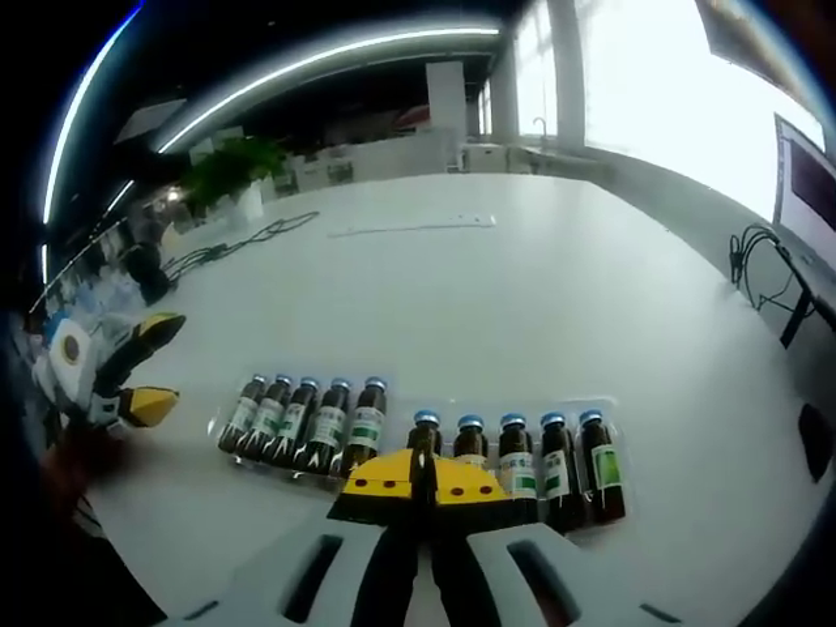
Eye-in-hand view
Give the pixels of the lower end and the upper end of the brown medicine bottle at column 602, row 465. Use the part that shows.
column 610, row 521 and column 588, row 410
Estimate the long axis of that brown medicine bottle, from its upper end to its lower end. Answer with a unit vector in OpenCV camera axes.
(-0.16, 0.58, -0.80)
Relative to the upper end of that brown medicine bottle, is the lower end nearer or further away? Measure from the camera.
nearer
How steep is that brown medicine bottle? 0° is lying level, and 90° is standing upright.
2 degrees
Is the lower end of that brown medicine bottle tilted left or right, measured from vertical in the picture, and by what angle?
right by 11 degrees
